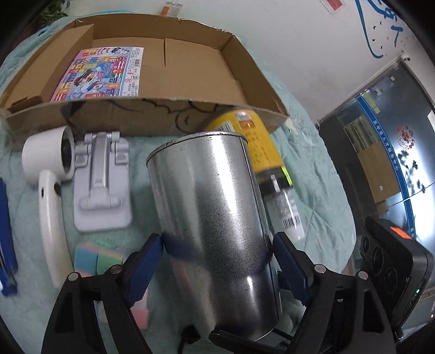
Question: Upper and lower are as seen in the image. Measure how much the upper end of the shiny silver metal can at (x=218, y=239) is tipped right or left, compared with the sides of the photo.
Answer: left by 13°

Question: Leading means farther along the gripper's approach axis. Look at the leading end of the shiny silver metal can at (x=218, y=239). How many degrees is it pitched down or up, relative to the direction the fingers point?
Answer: up by 65°

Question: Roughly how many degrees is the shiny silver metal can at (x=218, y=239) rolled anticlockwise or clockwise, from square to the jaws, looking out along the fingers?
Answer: anticlockwise by 14°

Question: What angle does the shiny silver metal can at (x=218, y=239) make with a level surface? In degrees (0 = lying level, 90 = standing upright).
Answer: 6°

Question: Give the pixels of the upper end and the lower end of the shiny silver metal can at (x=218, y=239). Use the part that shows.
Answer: (x=196, y=133) and (x=243, y=343)

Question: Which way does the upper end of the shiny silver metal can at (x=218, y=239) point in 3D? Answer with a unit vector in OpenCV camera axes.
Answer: [-0.21, -0.95, 0.22]

